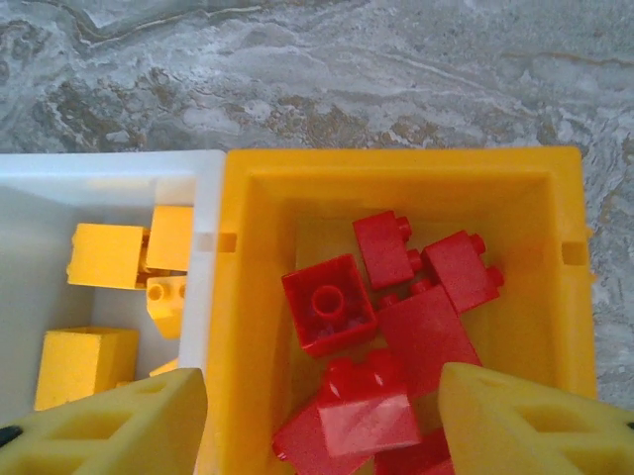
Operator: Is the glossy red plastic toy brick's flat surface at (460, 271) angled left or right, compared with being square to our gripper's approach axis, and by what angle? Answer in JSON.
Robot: {"direction": "left", "degrees": 9}
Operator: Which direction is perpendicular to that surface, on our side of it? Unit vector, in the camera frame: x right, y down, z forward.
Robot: (-0.14, -0.17, -0.97)
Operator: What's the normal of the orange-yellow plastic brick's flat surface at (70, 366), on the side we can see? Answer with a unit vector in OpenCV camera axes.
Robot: (-0.16, -0.14, -0.98)
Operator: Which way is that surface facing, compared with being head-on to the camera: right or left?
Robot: left
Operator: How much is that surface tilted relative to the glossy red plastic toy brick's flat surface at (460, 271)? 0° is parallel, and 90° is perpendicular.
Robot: 2 deg
